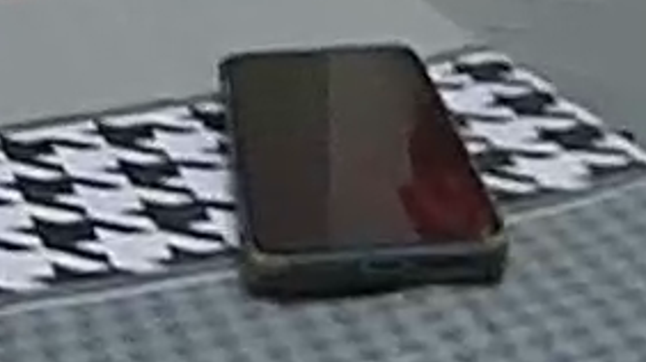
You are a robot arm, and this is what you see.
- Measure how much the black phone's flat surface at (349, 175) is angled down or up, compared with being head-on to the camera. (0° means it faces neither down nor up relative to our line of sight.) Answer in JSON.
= {"direction": "up", "degrees": 63}
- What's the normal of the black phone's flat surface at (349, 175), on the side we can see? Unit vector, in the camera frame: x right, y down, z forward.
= x=-0.01, y=-0.89, z=-0.45
